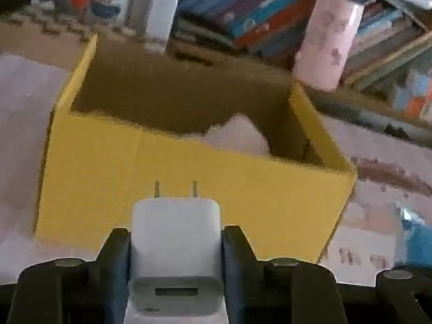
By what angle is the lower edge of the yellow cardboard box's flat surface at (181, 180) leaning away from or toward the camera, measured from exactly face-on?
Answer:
Away from the camera by 31 degrees.
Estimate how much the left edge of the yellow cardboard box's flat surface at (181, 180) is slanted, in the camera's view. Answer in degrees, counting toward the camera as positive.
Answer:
2
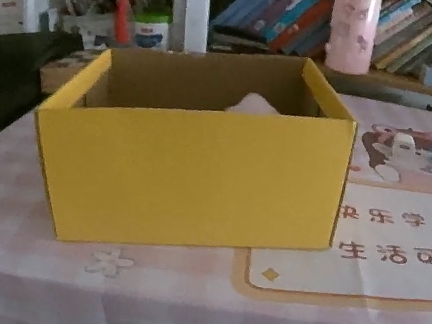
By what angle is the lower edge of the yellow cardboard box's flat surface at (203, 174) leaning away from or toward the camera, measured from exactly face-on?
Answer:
Away from the camera by 29 degrees.
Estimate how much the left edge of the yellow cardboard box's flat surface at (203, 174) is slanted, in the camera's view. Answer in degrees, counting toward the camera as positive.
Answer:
-3
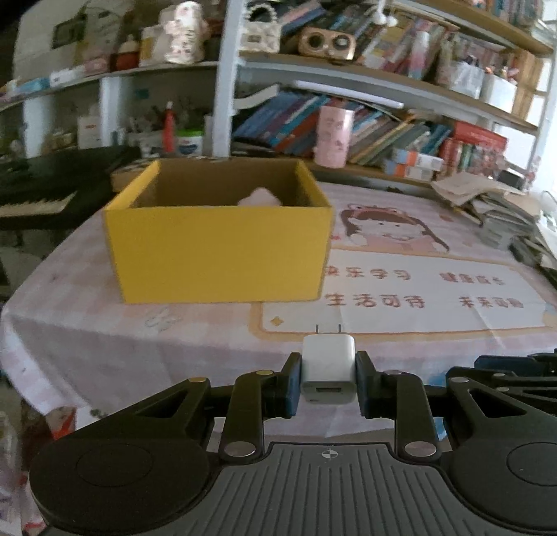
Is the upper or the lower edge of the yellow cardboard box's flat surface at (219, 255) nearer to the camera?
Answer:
The upper edge.
